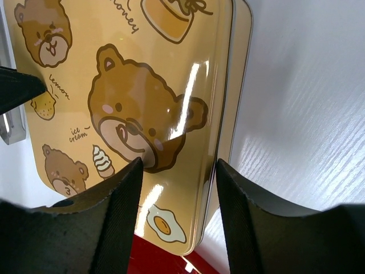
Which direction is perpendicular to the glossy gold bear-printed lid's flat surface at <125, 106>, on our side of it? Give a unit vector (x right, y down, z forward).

[-0.47, 0.30, -0.83]

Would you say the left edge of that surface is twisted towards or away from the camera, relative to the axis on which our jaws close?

away

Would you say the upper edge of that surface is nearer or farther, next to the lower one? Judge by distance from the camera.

nearer

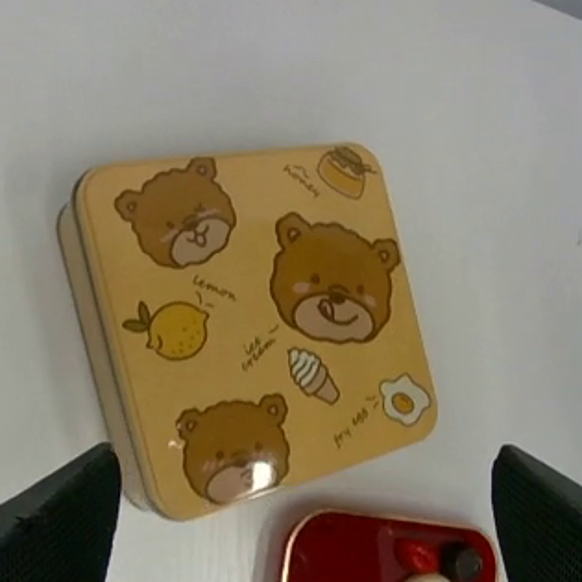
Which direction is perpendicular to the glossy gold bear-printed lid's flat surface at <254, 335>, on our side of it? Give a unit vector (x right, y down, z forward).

[0.45, -0.19, -0.87]

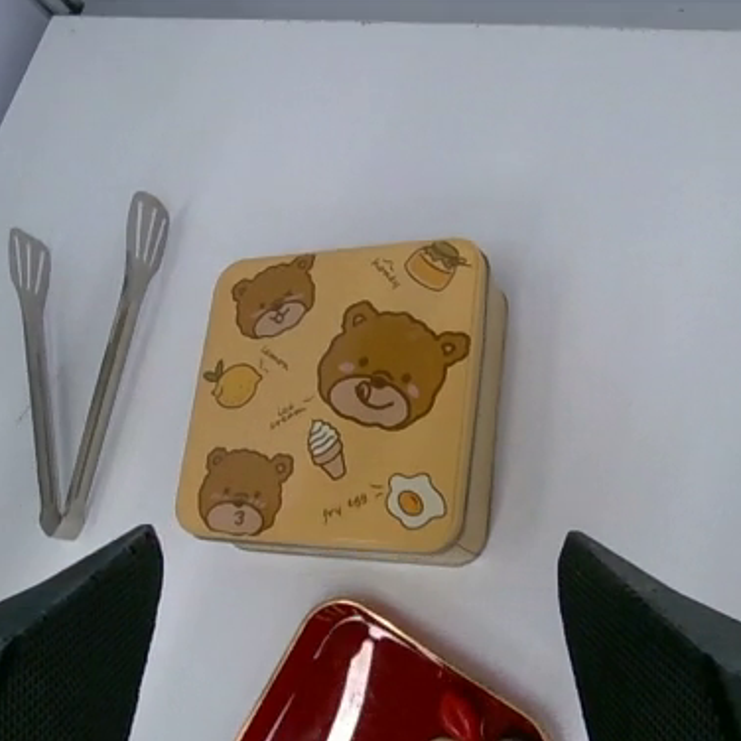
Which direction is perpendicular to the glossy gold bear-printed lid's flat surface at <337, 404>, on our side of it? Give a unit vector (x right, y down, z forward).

[-0.39, -0.35, -0.85]

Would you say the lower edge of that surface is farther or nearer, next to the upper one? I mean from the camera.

nearer

